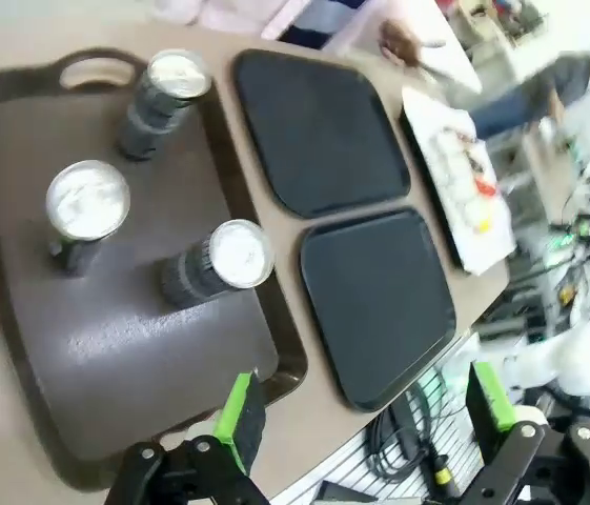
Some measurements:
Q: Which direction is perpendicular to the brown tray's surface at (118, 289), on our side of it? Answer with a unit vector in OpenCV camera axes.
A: [0.62, -0.25, -0.75]
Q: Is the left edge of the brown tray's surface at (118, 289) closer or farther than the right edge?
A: closer
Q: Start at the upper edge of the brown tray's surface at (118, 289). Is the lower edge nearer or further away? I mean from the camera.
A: nearer
